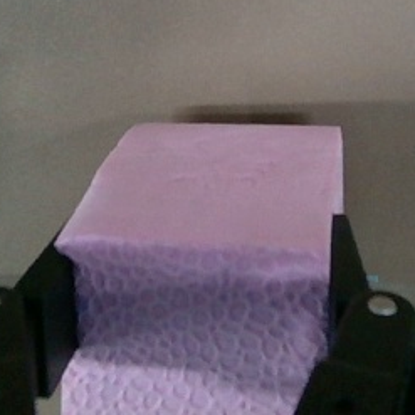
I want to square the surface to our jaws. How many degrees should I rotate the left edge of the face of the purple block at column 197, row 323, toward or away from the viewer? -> turn it toward the viewer by 5°
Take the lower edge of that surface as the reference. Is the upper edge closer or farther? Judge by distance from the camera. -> closer
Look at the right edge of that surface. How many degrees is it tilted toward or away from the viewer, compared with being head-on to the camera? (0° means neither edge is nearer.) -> toward the viewer by 10°
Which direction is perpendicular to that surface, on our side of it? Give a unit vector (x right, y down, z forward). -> [-0.14, 0.36, -0.92]
